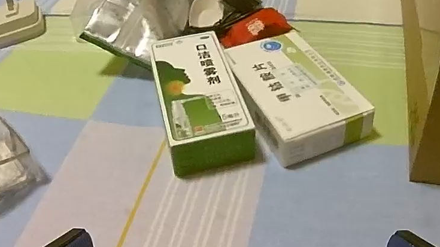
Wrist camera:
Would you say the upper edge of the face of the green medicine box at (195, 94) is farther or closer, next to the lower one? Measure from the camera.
Farther
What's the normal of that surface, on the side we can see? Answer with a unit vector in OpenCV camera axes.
(-0.05, -0.69, -0.72)
